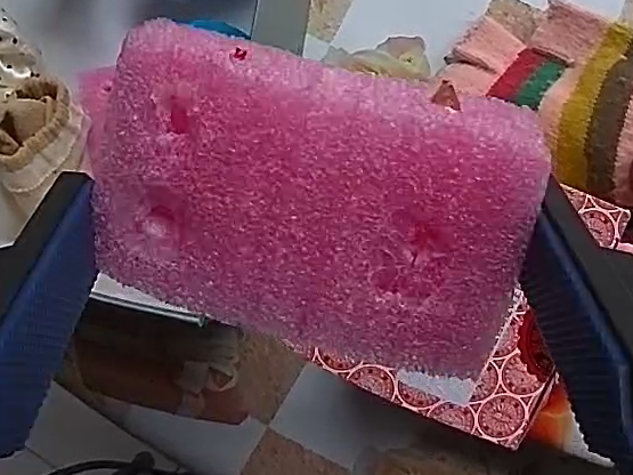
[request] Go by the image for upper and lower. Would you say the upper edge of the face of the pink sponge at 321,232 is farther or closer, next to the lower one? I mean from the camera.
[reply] closer
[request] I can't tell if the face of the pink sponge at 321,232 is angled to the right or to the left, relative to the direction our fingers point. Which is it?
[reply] to the left
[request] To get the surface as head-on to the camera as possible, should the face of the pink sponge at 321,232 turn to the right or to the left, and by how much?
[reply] turn it 8 degrees to the right
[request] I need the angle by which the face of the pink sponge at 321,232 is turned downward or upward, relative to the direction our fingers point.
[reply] 14 degrees upward
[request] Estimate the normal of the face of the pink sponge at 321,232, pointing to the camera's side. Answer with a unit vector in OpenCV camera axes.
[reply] x=-0.13, y=0.35, z=-0.93
